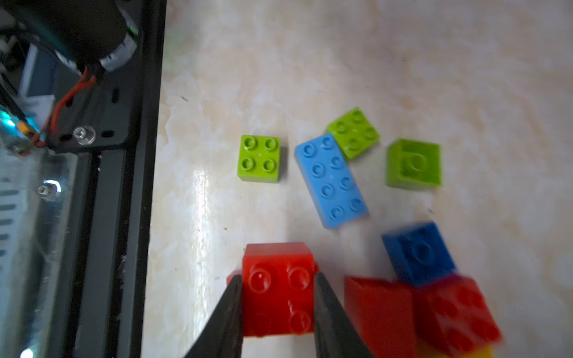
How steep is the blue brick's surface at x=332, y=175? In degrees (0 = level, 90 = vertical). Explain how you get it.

Normal (right, down, forward): (0.05, -0.22, -0.97)
Up: (0.03, -0.22, -0.97)
Result: 1°.

